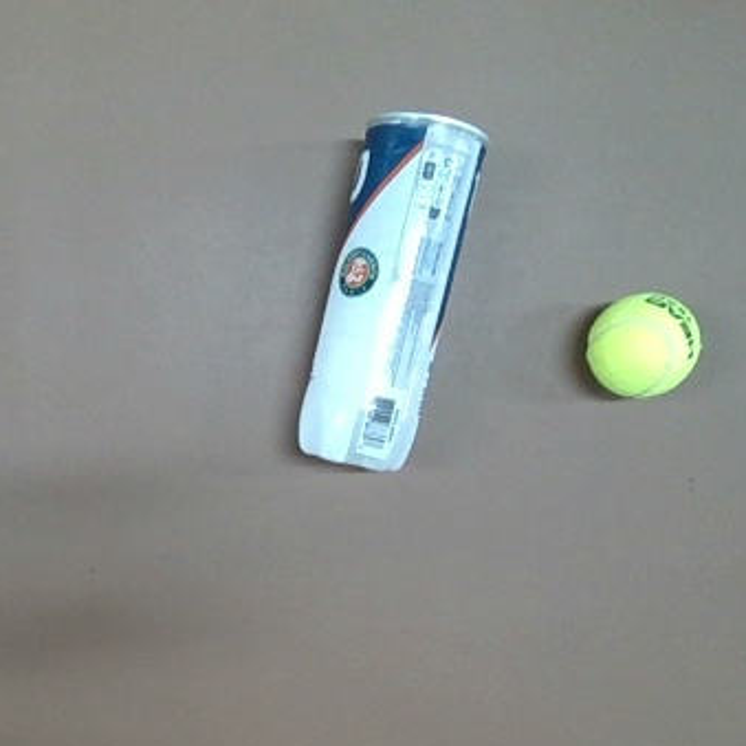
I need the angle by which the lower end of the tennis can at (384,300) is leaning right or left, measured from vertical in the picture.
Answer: 14° left
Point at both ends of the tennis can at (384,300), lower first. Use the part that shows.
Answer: (344,467) and (429,113)
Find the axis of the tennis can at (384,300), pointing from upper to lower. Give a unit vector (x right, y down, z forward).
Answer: (-0.22, 0.97, 0.00)
